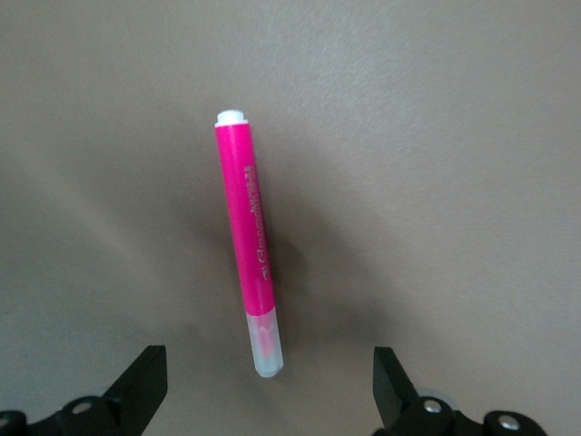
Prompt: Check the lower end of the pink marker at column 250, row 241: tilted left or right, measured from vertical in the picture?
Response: Right

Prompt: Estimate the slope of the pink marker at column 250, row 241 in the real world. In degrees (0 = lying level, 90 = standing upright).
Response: 4 degrees

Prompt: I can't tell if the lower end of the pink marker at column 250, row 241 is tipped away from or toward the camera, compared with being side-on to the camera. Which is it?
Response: Away from the camera

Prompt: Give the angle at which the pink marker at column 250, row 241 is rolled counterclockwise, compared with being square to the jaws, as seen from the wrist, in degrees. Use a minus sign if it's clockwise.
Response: 5

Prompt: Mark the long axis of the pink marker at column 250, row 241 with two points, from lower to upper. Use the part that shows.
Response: column 271, row 376 and column 229, row 110

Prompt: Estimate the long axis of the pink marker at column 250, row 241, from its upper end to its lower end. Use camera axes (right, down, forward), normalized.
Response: (0.11, 0.95, 0.30)

